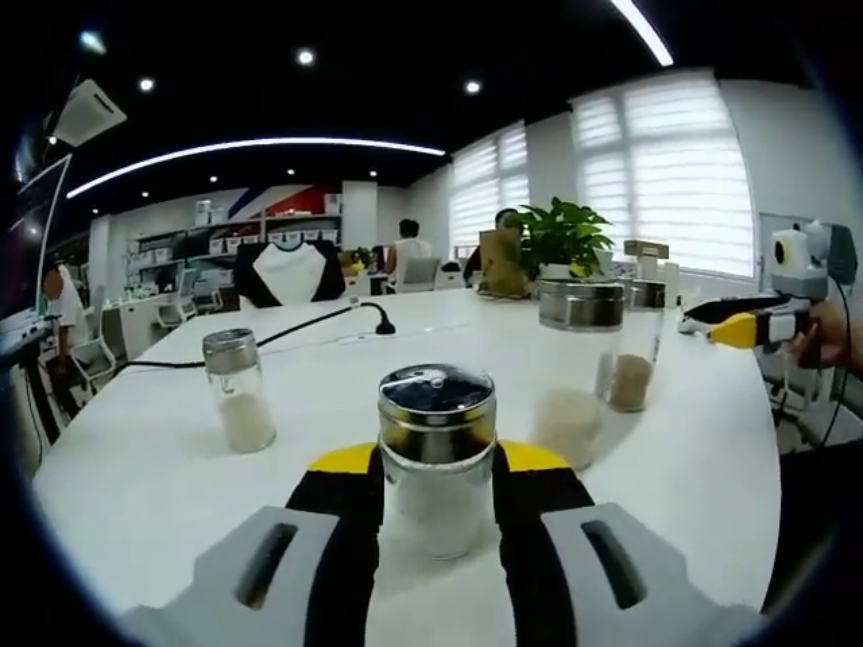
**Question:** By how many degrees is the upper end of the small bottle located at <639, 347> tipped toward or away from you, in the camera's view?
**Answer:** 15° toward

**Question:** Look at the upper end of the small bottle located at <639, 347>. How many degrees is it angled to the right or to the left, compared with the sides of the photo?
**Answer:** 10° right

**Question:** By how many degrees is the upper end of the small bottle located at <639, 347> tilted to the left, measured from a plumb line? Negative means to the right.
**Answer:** -1

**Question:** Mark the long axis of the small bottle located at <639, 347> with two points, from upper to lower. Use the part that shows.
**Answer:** <648, 280> and <623, 412>

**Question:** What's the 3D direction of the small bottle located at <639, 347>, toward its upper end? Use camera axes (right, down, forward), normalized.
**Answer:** (0.00, -0.97, -0.23)

